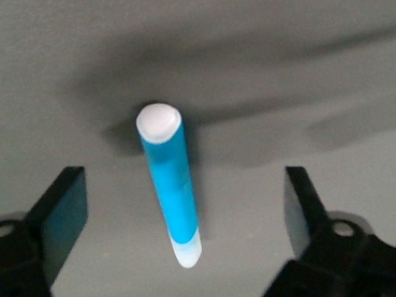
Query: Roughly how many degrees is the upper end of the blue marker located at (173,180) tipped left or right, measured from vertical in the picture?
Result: Left by 13°.
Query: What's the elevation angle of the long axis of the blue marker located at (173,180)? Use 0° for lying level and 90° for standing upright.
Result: 2°.
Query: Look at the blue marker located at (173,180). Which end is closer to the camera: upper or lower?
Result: Upper.
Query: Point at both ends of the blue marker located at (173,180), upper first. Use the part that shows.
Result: (155,103) and (192,266)
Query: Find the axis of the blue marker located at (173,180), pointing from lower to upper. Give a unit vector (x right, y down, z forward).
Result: [-0.07, -0.55, -0.83]
